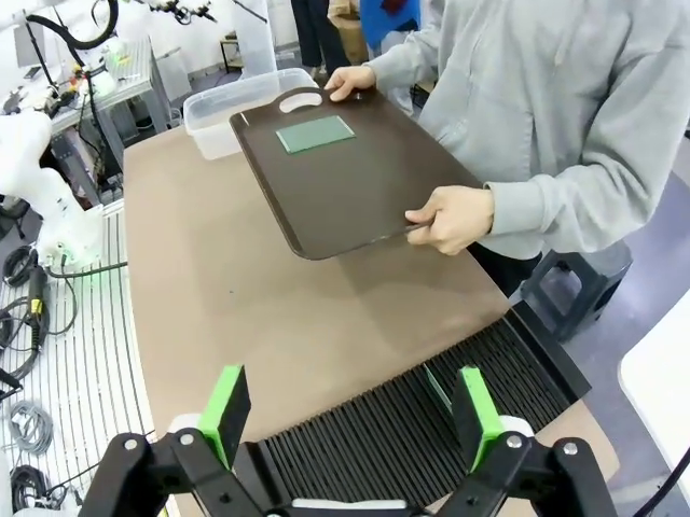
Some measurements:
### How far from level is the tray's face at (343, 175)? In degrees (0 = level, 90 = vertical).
1 degree.

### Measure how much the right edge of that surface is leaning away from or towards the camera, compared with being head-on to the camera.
3 degrees towards the camera.

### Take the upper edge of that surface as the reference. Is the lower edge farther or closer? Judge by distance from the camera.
Closer.

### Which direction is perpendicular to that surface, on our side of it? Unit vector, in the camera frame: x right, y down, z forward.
x=-0.03, y=-0.61, z=-0.79

